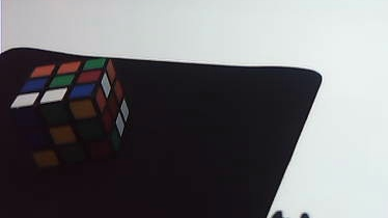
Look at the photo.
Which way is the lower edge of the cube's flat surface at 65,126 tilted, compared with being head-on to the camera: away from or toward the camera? Away.
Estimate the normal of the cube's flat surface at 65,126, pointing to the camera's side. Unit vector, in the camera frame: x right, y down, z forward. [-0.02, 0.60, -0.80]
